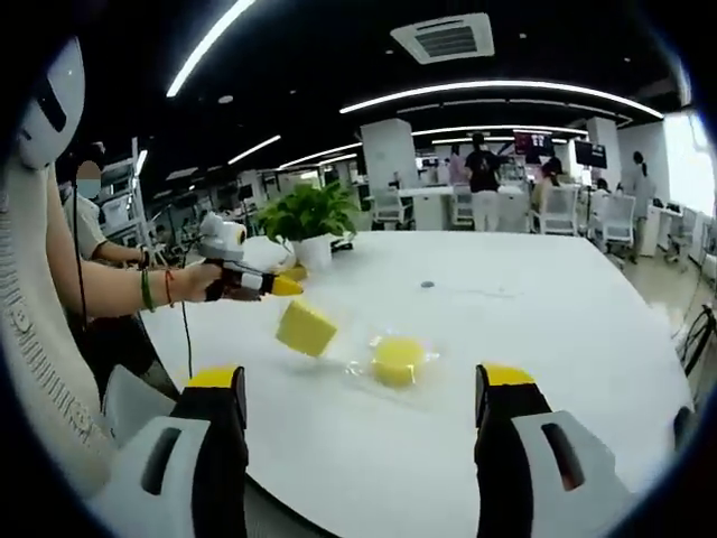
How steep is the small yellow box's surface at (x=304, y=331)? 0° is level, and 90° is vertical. 81 deg
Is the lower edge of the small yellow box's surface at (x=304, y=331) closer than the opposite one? No
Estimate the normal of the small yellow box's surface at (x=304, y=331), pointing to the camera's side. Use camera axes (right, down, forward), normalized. (0.08, 0.20, -0.98)
